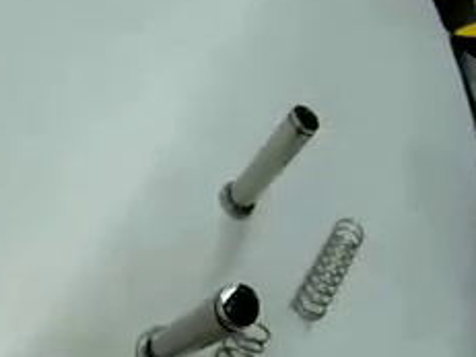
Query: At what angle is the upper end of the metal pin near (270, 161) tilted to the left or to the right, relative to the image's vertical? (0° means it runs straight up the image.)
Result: Right by 39°
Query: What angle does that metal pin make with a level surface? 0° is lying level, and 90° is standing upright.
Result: 89°
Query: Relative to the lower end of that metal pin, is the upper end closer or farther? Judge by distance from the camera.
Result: Closer
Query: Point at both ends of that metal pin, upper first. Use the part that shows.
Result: (311, 109) and (227, 211)
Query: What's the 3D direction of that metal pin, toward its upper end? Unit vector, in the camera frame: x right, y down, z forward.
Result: x=0.45, y=-0.52, z=-0.73
